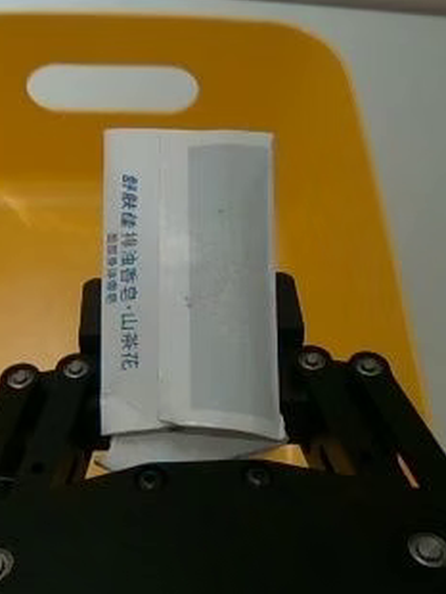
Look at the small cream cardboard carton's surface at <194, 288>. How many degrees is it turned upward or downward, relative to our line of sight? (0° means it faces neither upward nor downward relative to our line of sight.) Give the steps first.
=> Normal (right, down, forward): (0.00, -0.22, -0.98)
Result: up by 13 degrees
